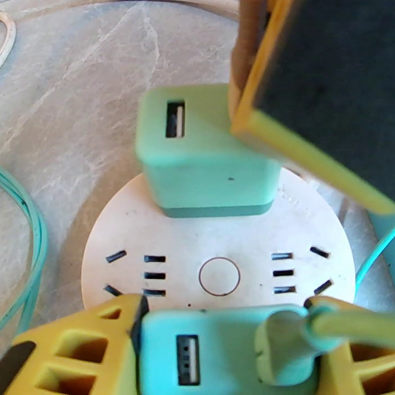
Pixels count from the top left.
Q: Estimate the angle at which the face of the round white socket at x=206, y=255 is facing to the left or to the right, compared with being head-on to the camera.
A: 1° left
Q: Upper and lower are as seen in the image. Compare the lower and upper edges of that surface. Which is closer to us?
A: lower
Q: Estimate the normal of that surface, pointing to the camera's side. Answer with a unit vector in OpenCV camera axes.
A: (-0.03, -0.32, -0.95)
